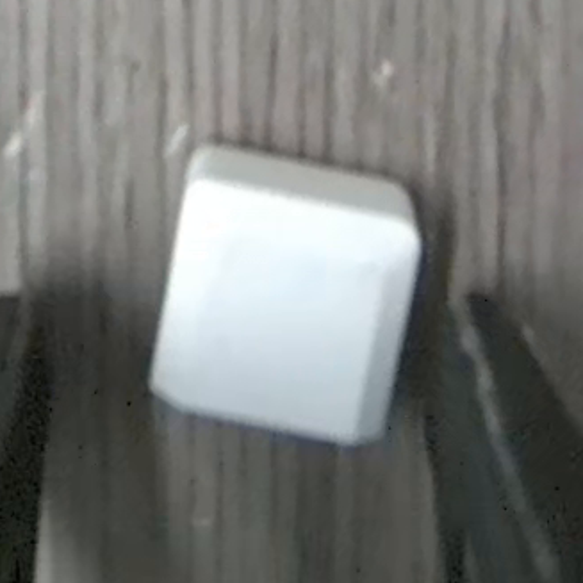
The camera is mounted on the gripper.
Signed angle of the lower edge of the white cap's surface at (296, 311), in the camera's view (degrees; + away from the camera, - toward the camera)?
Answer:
29
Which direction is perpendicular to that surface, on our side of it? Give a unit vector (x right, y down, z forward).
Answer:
x=-0.03, y=0.47, z=-0.88
